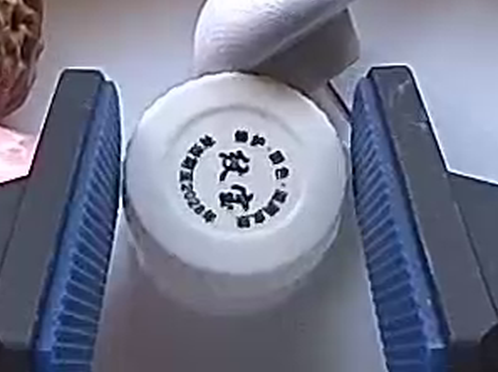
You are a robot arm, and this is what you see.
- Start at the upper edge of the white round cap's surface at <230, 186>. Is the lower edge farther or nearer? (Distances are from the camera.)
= nearer
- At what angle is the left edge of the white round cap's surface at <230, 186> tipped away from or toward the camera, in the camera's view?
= 0°
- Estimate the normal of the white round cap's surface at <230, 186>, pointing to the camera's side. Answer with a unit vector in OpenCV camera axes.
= x=0.02, y=-0.19, z=-0.98
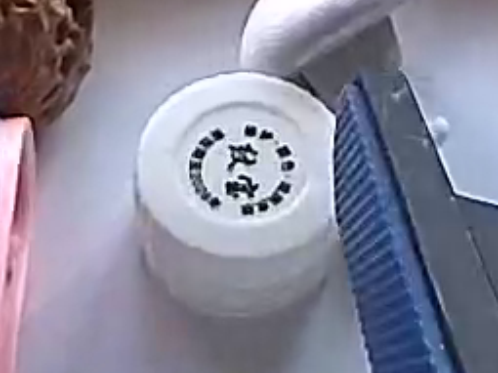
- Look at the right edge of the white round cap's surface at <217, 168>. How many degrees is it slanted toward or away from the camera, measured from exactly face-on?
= 1° away
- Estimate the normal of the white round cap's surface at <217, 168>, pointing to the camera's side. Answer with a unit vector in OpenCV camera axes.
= x=0.04, y=-0.43, z=-0.90
